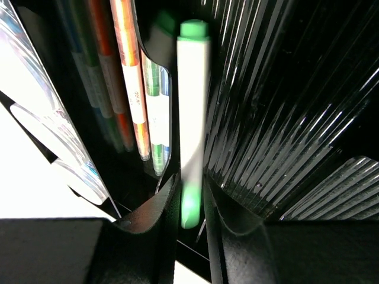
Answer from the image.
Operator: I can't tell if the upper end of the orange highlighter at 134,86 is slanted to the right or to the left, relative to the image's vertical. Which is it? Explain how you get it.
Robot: Ends: upper 121,0; lower 145,160
Result: Left
